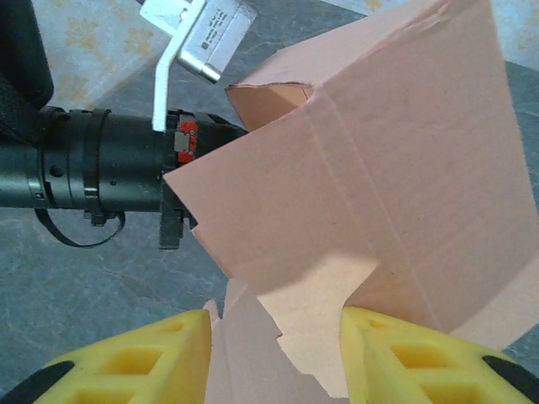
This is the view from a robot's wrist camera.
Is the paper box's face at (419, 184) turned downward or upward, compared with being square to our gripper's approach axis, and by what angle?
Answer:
9 degrees upward
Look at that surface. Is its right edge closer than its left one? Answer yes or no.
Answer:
no
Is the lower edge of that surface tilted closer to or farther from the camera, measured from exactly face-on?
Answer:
farther from the camera
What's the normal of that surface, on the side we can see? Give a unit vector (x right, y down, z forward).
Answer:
(0.17, 0.29, -0.94)
